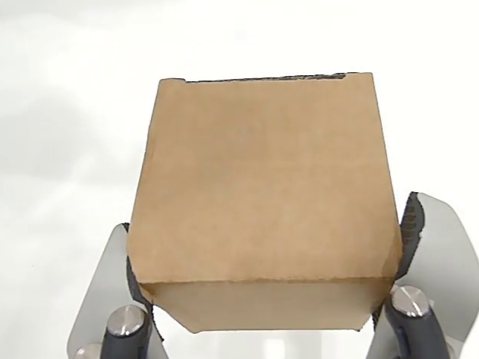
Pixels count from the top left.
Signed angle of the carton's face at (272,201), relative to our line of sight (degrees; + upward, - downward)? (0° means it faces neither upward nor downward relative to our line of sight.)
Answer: 29
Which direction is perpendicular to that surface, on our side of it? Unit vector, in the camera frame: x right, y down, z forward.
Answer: (-0.16, -0.54, -0.83)
